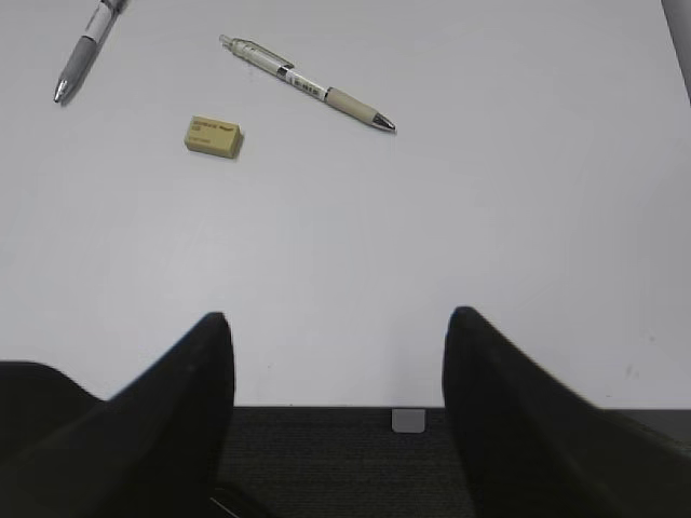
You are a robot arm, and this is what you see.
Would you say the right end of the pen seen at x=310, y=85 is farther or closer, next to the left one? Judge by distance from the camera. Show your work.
Ends: right x=394, y=130; left x=220, y=36
Axis, left to right (right, down, forward): (0.85, 0.50, -0.15)
Result: Closer

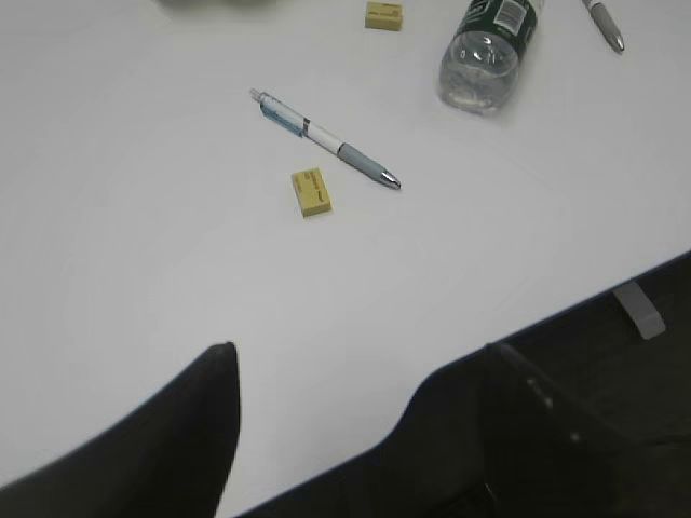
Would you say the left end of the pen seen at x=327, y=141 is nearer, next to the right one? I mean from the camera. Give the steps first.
Ends: left x=249, y=94; right x=401, y=186
Axis, right to left (right, down, forward): (-0.80, -0.54, 0.25)
Result: No

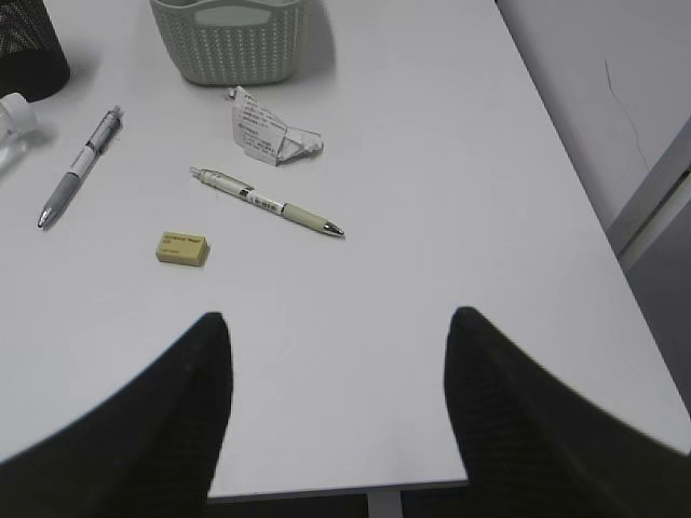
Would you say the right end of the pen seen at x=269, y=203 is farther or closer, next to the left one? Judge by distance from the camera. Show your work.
Ends: right x=344, y=235; left x=190, y=169
Axis, left to right (right, down, forward): (0.89, 0.40, -0.22)
Result: Closer

